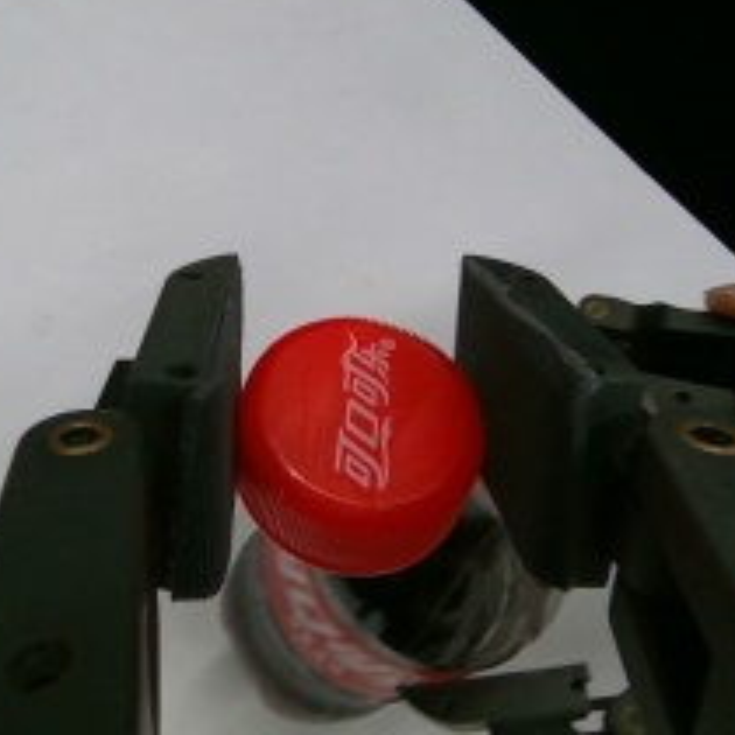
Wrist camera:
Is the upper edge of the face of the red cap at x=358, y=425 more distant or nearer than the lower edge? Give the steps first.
Normal (right, down, forward): x=0.19, y=-0.58, z=-0.79
Result: More distant.

